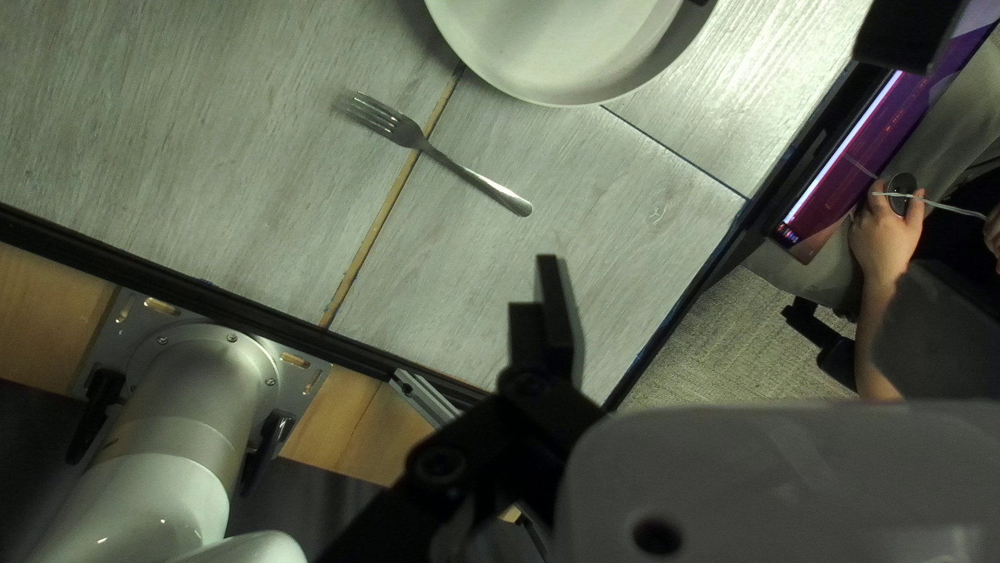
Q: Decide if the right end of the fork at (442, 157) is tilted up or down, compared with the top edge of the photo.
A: down
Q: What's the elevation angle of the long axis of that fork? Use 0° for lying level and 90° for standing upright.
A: 0 degrees
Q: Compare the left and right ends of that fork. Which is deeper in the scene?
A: right
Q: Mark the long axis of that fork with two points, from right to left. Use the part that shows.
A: (530, 214) and (349, 97)
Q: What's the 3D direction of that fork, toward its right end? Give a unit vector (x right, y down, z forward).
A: [0.80, 0.46, 0.38]
